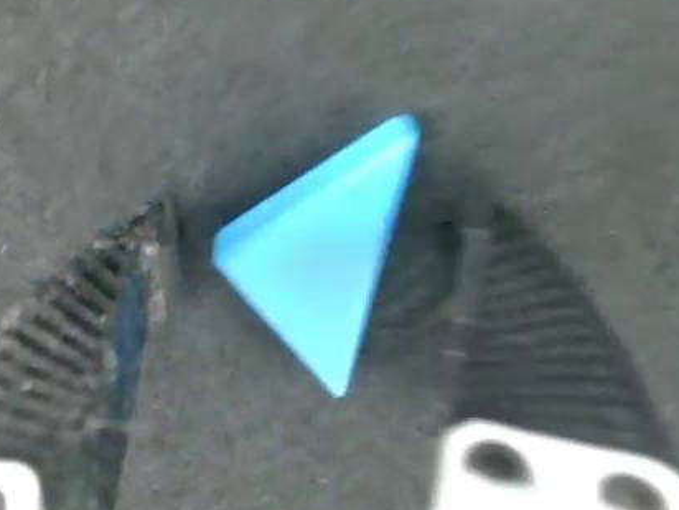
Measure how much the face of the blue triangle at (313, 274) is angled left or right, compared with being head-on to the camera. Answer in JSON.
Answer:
{"direction": "right", "degrees": 8}
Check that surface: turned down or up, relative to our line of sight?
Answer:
Down
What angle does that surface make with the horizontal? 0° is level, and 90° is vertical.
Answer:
4 deg
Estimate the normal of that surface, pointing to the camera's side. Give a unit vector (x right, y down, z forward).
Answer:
(0.15, 0.51, -0.85)
